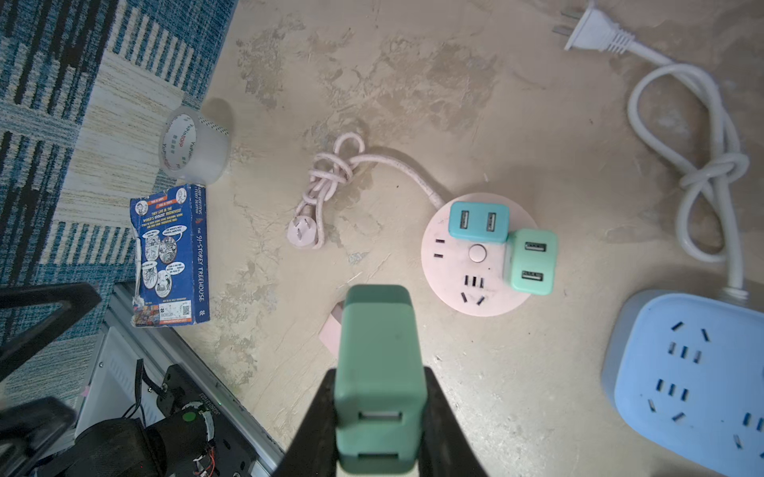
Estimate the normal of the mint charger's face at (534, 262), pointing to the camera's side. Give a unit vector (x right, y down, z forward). [-0.31, -0.02, -0.95]
